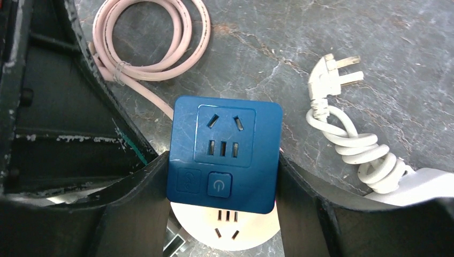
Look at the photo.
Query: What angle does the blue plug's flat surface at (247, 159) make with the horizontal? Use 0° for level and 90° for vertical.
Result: 3 degrees
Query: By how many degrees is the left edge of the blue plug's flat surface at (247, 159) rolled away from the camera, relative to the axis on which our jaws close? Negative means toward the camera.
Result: 5
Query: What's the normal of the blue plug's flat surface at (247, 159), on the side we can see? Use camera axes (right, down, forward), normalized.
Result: [-0.08, -0.08, -0.99]
